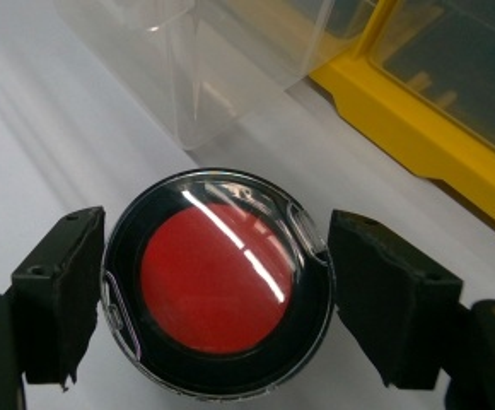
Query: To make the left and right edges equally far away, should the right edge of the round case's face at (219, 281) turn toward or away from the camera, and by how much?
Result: turn it 4° toward the camera
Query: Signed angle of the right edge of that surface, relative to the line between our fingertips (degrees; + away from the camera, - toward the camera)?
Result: -3
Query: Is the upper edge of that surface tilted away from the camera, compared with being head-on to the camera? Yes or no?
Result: yes
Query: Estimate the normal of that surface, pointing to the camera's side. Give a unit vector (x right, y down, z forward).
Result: (0.13, -0.37, -0.92)
